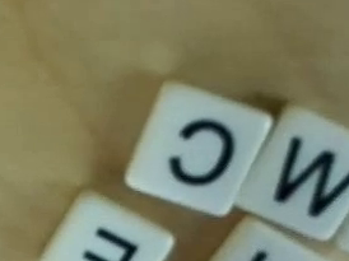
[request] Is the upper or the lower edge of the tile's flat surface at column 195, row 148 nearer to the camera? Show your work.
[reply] Normal (right, down, forward): x=0.16, y=0.36, z=-0.92
Result: upper
